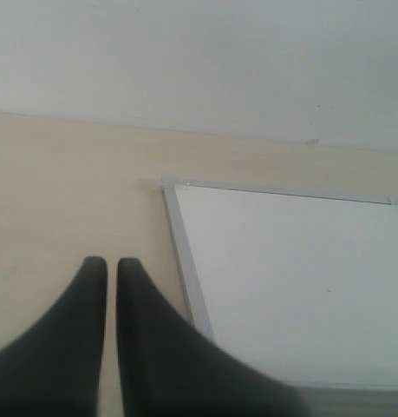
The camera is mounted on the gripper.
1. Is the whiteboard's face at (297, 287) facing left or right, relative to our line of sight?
right
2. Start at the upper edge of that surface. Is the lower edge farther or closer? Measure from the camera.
closer
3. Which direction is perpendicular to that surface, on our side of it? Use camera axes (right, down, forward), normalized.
[0.19, -0.82, -0.54]
